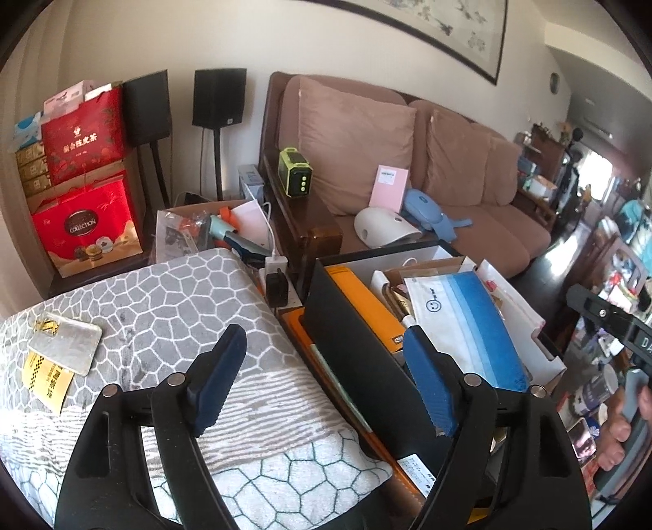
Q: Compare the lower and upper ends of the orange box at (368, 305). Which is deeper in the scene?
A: upper
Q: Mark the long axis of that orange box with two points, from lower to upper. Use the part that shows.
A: (404, 348) and (331, 262)
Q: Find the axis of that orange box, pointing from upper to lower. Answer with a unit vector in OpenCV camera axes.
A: (0.46, 0.56, -0.68)
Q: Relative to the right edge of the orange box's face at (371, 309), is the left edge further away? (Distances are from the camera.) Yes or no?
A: no
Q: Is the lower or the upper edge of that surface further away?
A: upper
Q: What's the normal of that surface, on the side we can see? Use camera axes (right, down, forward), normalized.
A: (0.20, -0.82, -0.54)
